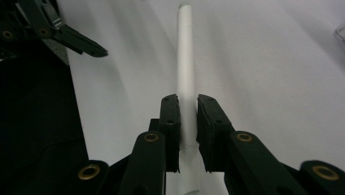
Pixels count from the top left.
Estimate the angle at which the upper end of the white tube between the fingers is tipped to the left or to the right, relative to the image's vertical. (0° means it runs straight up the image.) to the left by 2°
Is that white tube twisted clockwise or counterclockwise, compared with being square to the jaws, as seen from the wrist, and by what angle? 0°
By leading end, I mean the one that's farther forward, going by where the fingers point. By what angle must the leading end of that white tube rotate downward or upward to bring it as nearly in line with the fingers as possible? turn it downward by 51°
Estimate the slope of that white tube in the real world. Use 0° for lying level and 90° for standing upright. 3°
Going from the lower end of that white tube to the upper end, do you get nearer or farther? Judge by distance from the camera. farther
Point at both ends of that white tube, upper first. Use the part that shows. [183, 2] and [190, 194]
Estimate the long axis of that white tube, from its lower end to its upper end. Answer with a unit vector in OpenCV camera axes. x=0.00, y=-0.94, z=0.35
